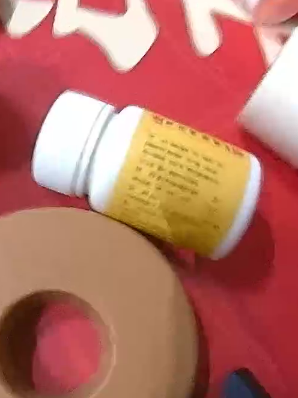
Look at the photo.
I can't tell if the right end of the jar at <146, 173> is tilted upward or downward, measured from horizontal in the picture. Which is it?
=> Down.
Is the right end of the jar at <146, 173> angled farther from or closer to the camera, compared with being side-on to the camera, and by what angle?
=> 3° closer.
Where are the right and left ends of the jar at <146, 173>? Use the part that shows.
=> <251, 220> and <39, 132>
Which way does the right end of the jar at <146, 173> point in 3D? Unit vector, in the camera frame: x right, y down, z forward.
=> x=0.92, y=0.38, z=-0.02
